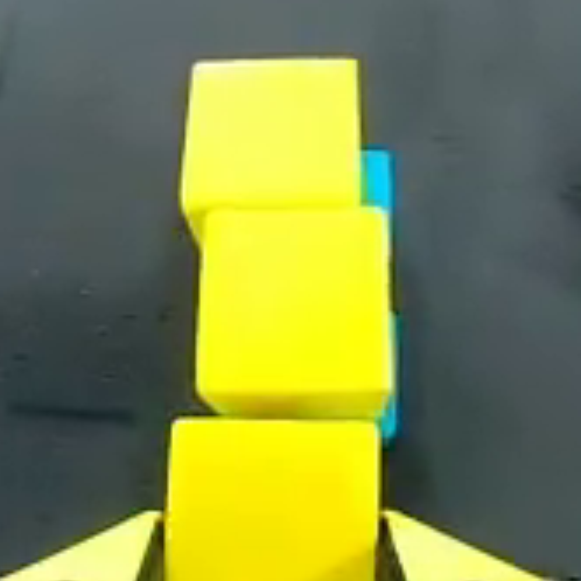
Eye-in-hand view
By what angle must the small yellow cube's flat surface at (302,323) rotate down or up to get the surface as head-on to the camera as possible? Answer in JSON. {"turn": "down", "degrees": 28}
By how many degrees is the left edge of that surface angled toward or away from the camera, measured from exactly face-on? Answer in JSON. {"direction": "away", "degrees": 4}
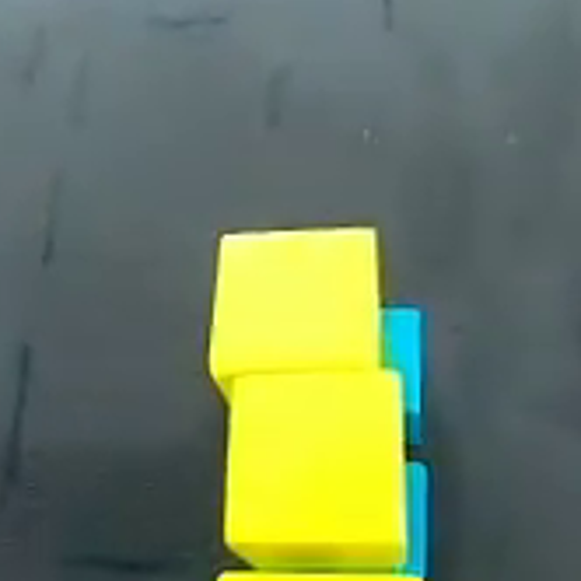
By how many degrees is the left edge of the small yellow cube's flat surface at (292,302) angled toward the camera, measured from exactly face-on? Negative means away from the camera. -9
